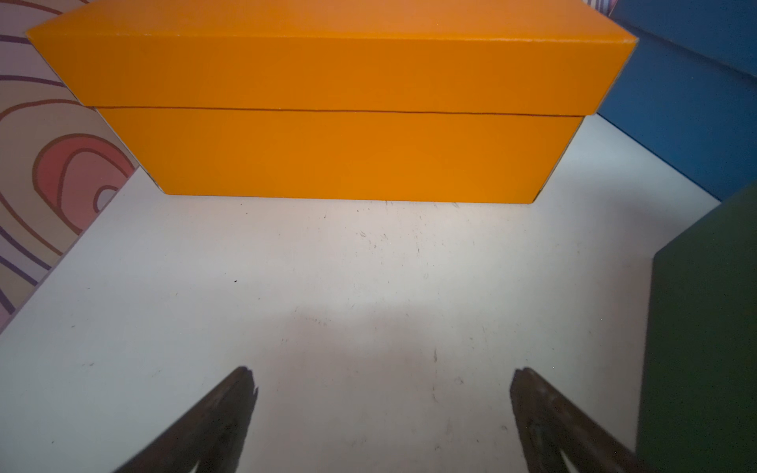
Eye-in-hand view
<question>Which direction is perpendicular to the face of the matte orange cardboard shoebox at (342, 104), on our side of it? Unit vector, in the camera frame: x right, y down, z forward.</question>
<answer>x=-0.03, y=0.80, z=-0.60</answer>
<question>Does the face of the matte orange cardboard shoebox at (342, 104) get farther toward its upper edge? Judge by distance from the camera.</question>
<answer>no</answer>
